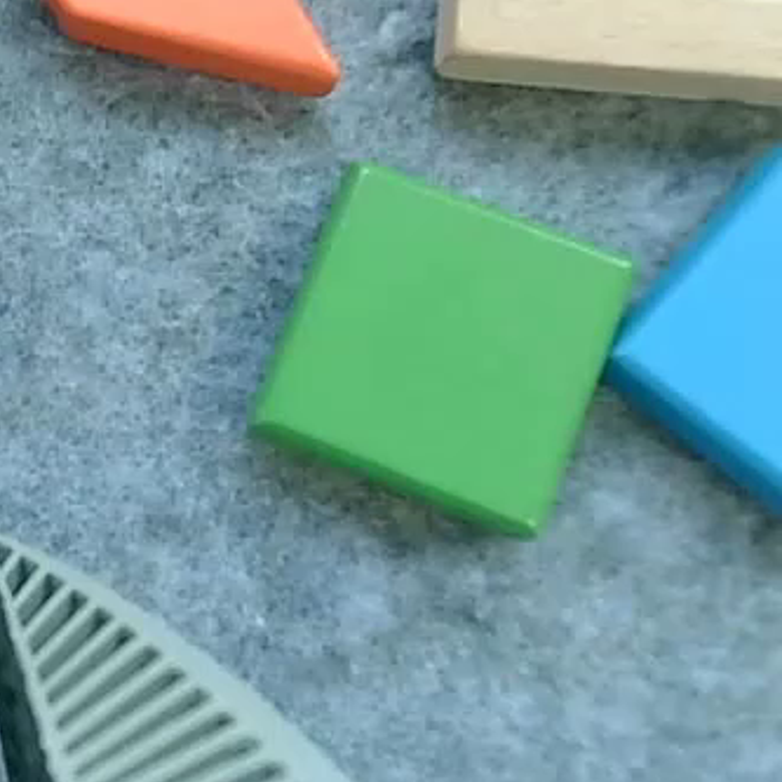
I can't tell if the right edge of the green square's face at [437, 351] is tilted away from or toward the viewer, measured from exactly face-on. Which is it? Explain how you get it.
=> Normal (right, down, forward): (0.27, -0.10, -0.96)
Result: Away.
